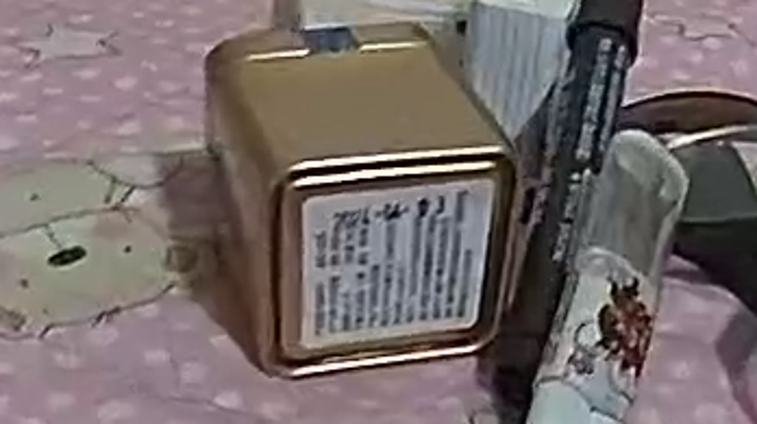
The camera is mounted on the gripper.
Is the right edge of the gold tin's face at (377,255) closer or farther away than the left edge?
Farther away.
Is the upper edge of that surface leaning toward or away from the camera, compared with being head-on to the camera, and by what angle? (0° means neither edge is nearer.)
36° toward the camera.
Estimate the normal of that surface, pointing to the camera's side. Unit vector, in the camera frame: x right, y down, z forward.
[0.28, 0.54, -0.80]
